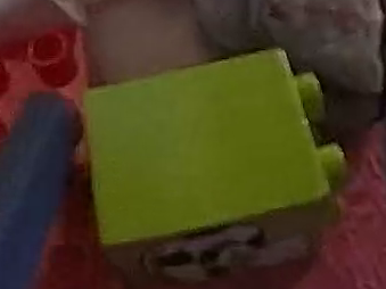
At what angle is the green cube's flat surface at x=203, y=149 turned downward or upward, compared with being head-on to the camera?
upward by 25 degrees
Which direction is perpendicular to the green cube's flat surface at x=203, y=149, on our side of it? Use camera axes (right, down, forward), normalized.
[-0.12, -0.43, -0.90]
